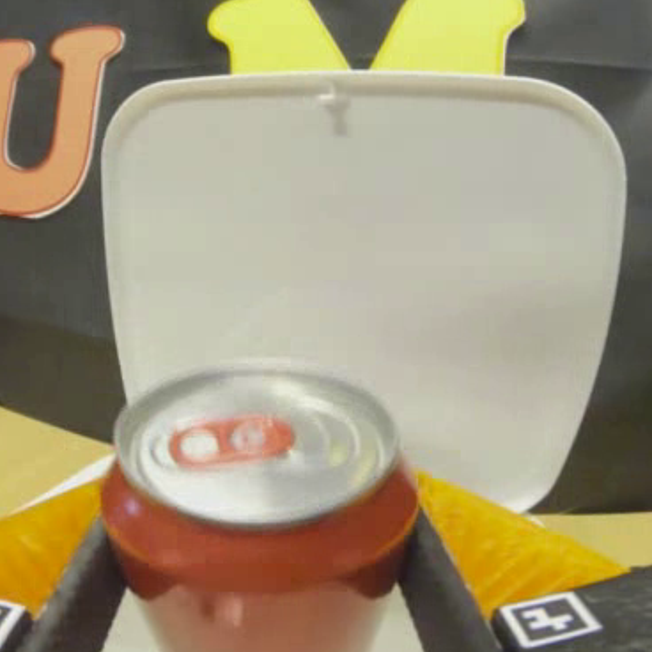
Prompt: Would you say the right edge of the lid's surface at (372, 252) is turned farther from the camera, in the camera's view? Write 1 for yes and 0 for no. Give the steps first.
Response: Normal (right, down, forward): x=-0.28, y=0.35, z=-0.89
Result: 0

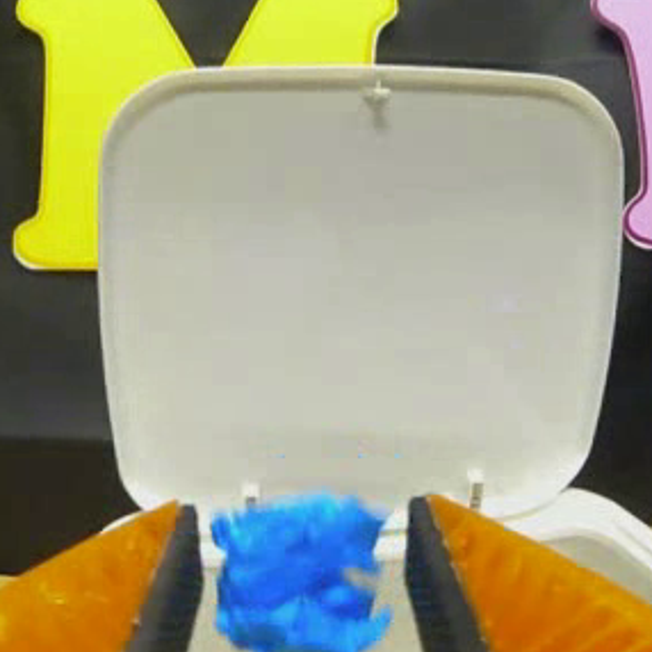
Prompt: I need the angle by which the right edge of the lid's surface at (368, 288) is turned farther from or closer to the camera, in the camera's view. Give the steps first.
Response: Normal (right, down, forward): x=0.06, y=0.32, z=-0.95
Result: 7 degrees farther.

